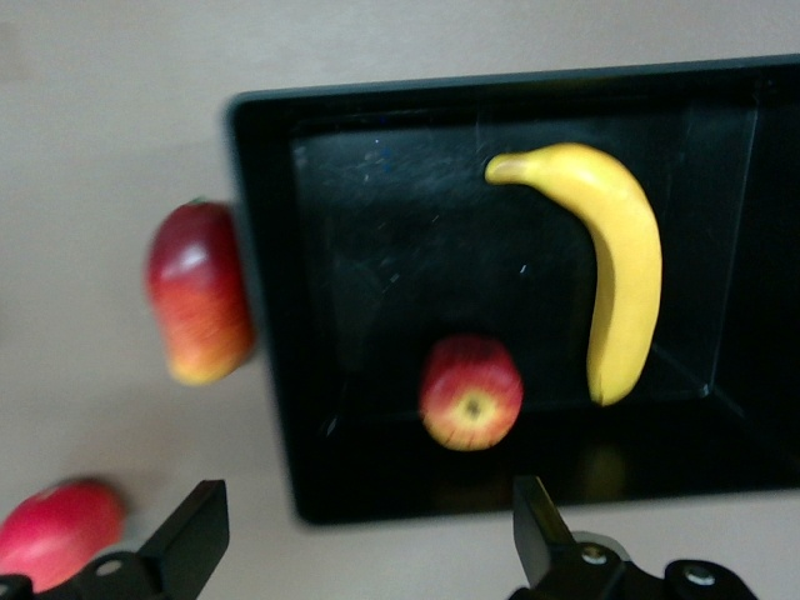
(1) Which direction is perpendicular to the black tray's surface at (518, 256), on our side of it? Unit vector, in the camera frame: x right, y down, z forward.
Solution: (0.02, 0.33, -0.94)
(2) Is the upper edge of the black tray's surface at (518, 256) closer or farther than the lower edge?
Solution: closer
